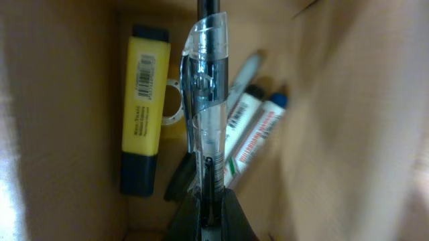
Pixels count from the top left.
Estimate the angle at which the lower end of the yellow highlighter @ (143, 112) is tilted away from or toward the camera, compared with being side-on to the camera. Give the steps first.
Ends: lower (135, 196); upper (152, 27)
Axis, upper to lower (right, down, forward): (-0.16, 0.96, 0.22)
Result: 15° away
